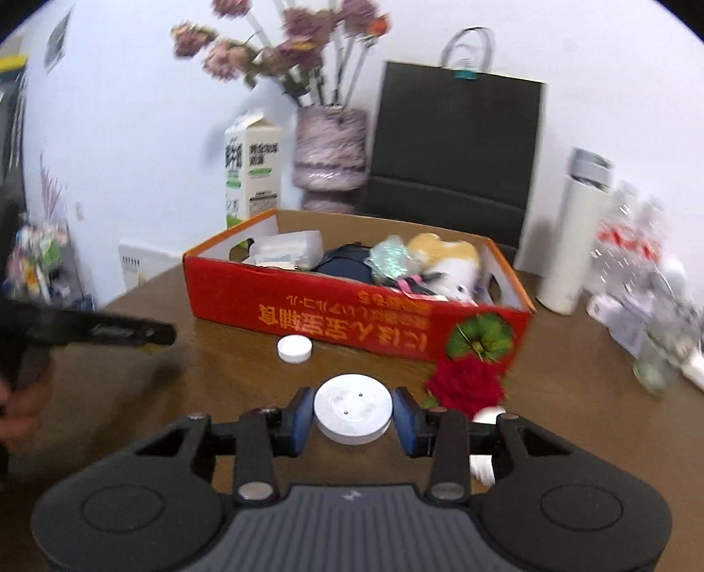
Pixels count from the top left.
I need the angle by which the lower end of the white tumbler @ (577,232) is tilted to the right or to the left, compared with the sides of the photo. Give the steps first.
Ends: lower (553,311); upper (593,153)
Result: To the left by 14°

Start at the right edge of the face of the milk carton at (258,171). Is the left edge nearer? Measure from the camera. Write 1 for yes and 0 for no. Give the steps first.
Normal (right, down, forward): (0.72, 0.33, -0.61)
Result: 1

